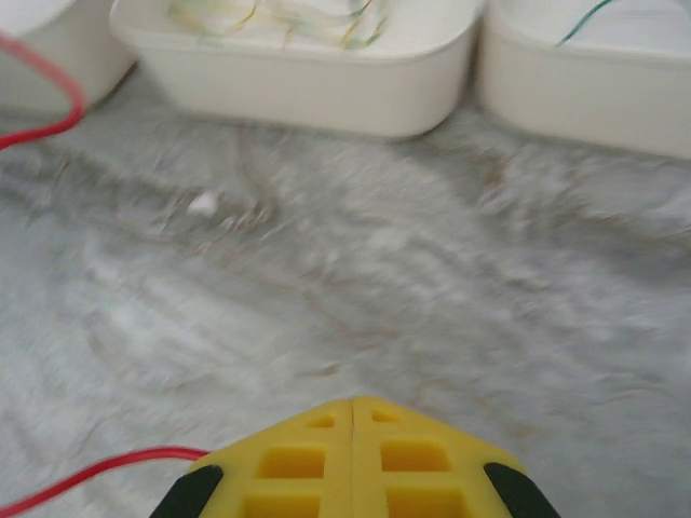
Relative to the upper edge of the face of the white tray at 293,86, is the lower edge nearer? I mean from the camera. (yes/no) No
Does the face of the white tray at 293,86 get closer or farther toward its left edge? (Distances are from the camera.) Farther
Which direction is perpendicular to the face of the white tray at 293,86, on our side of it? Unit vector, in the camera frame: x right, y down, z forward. x=-0.27, y=0.89, z=-0.36
